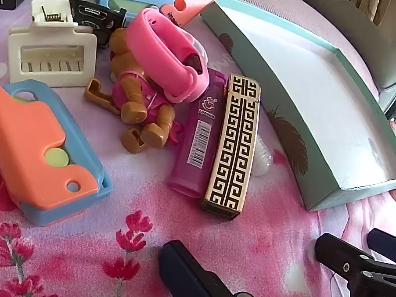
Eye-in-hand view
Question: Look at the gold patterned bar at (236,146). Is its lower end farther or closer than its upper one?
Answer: closer

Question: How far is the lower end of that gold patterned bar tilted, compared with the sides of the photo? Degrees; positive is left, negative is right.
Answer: 11

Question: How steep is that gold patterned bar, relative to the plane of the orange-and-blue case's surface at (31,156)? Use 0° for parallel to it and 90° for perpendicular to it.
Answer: 20°

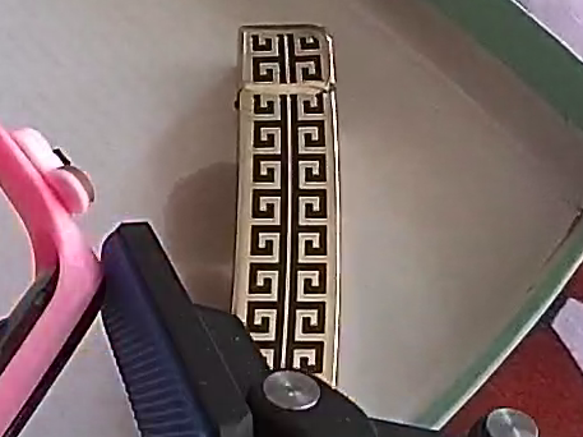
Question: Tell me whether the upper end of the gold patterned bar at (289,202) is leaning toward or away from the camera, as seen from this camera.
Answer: away from the camera

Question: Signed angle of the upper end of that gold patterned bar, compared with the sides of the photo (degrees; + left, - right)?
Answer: 0

